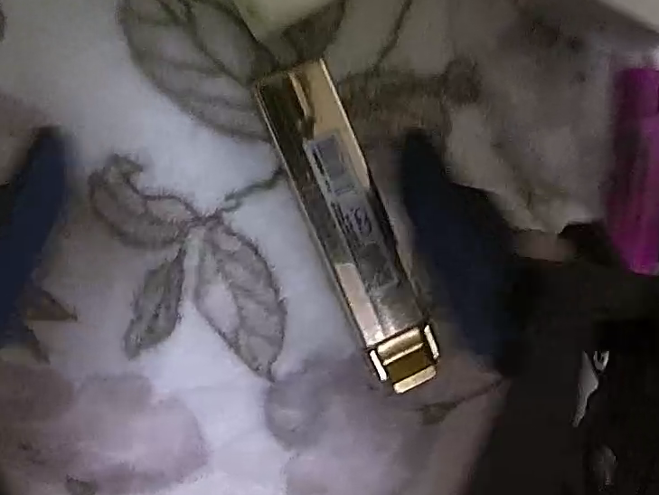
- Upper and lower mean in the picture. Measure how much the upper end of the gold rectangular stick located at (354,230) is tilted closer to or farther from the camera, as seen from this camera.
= closer by 21 degrees
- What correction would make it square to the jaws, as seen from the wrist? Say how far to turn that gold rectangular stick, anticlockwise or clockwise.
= turn it clockwise by 24 degrees
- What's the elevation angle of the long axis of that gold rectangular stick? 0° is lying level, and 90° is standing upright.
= 0 degrees
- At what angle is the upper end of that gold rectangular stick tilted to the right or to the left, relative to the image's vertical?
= left by 21 degrees
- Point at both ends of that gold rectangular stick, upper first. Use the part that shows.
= (289,68) and (416,389)
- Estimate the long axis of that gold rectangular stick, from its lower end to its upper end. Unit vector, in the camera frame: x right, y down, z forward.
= (-0.35, -0.87, -0.34)
